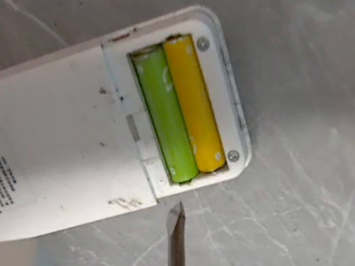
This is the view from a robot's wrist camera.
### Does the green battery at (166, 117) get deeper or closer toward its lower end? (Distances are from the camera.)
deeper

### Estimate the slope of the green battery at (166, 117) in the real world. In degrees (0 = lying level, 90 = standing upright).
17°

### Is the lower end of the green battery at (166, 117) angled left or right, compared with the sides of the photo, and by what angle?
17° right

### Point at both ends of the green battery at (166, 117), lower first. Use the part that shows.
(186, 182) and (145, 48)

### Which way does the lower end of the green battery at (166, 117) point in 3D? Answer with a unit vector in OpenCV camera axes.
(0.30, 0.92, 0.27)

